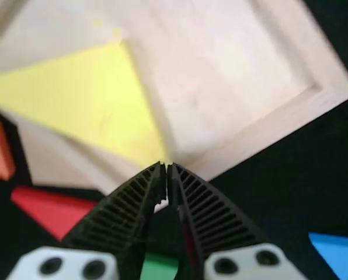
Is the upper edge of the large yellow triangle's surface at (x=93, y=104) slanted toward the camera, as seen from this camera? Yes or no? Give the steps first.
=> Normal (right, down, forward): x=-0.06, y=0.48, z=-0.87
Result: yes
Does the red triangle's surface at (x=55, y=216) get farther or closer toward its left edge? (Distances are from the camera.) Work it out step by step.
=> Normal (right, down, forward): x=-0.08, y=0.52, z=-0.85
Result: farther
